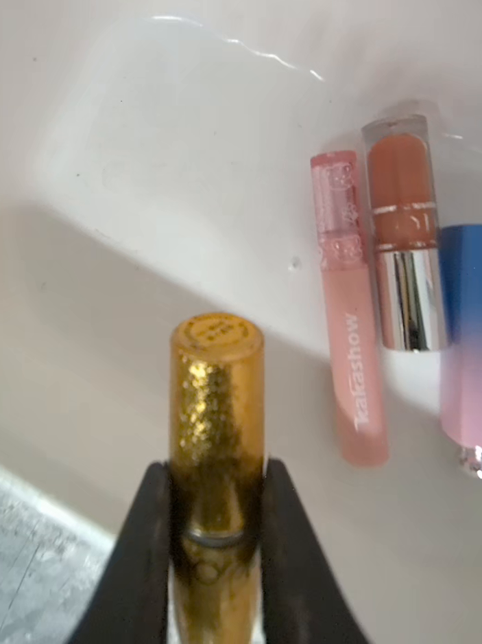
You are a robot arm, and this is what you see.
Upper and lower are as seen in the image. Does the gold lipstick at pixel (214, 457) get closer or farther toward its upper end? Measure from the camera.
Closer
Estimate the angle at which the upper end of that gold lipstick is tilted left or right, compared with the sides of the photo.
0°
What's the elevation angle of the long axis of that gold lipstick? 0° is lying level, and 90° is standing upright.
10°
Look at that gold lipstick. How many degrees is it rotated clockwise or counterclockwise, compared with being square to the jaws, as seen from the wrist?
0°
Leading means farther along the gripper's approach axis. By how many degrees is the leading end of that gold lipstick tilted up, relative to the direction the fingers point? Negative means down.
70
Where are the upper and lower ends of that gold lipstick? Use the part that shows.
(214, 313) and (214, 643)
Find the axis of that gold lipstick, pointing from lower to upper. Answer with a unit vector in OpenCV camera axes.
x=0.01, y=-0.95, z=-0.30
